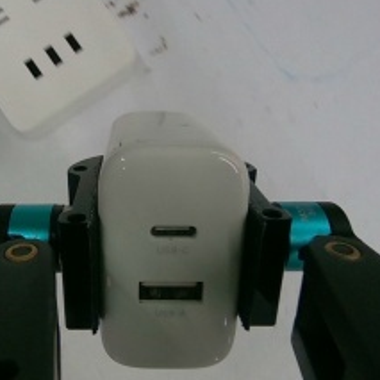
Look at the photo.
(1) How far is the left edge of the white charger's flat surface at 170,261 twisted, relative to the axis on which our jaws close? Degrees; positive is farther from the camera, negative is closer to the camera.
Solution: 2
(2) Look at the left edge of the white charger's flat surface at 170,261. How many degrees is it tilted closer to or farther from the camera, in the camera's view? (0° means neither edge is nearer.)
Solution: 6 deg closer
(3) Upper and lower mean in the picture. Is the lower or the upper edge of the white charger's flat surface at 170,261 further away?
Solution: Lower
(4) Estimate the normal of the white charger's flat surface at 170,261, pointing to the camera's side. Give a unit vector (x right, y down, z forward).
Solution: [0.14, 0.30, -0.94]
